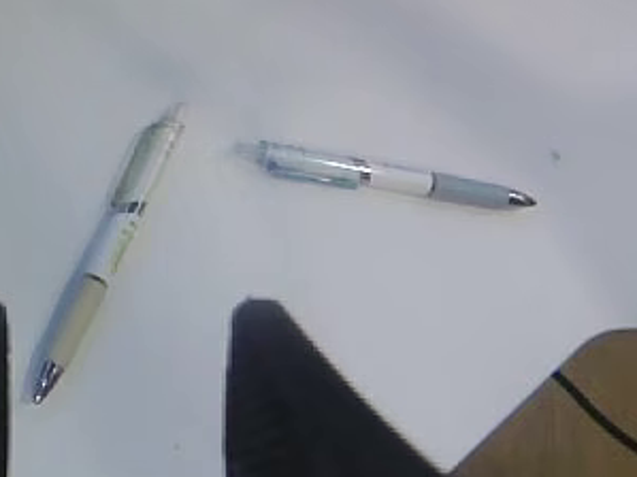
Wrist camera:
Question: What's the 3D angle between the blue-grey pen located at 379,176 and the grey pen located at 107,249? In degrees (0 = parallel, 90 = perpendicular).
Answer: 71 deg

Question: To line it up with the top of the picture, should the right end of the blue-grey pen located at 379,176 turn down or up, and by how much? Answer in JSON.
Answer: {"turn": "up", "degrees": 10}

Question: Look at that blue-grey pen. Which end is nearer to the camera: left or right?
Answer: left

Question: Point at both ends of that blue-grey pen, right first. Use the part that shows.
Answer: 535,204 and 236,151

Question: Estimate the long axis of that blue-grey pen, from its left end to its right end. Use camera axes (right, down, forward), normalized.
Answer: x=0.93, y=0.14, z=0.35

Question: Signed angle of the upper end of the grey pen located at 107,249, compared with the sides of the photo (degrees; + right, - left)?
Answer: 25

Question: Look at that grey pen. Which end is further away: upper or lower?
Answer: upper

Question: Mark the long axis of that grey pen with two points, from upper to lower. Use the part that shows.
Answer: 176,102 and 35,403

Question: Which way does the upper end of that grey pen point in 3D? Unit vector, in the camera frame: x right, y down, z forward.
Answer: x=0.32, y=-0.85, z=0.42

